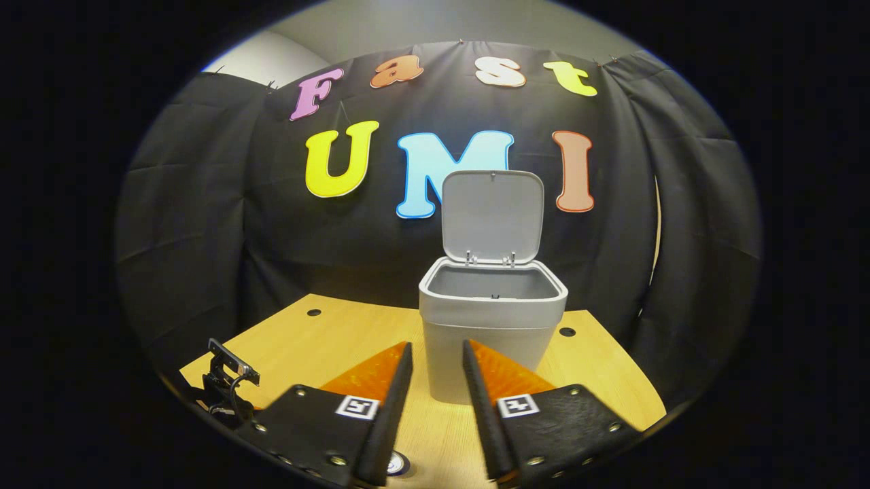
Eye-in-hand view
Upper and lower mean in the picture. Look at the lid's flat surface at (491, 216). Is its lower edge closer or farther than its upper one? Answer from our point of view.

farther

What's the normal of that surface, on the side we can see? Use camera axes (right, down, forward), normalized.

[-0.20, 0.30, -0.93]

